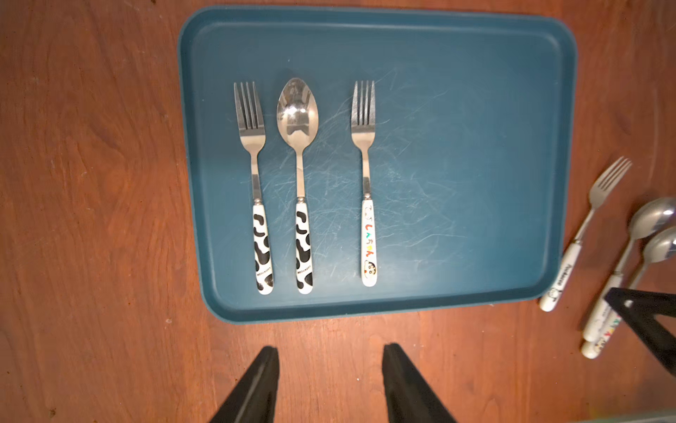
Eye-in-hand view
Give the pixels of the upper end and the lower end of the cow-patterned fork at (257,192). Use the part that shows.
(247,82) and (266,294)
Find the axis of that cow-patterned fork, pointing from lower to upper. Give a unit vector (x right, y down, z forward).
[-0.08, -1.00, -0.04]
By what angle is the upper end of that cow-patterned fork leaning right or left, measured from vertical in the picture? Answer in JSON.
{"direction": "left", "degrees": 5}
